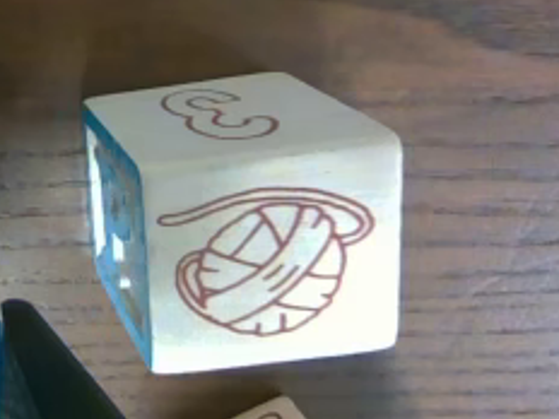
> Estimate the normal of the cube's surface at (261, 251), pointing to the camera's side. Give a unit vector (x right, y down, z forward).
[0.42, 0.39, -0.82]
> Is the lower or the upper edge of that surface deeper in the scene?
the lower edge
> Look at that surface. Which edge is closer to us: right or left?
the left edge
